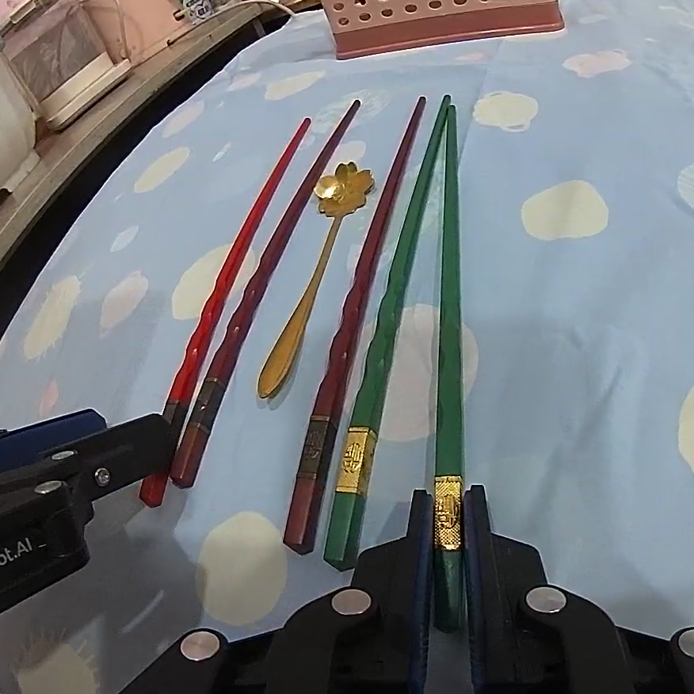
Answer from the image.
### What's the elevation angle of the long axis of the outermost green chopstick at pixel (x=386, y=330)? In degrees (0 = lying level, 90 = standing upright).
1°.

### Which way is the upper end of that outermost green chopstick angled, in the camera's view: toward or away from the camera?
Away.

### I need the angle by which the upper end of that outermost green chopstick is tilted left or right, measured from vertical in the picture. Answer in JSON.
{"direction": "right", "degrees": 13}

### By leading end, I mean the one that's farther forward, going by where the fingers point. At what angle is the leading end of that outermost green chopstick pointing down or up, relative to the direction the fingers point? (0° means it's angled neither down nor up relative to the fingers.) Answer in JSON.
{"direction": "up", "degrees": 45}

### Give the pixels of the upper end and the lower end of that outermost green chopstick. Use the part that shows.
(x=448, y=96) and (x=337, y=569)

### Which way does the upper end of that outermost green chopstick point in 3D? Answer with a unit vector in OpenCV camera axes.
[0.22, -0.81, 0.54]

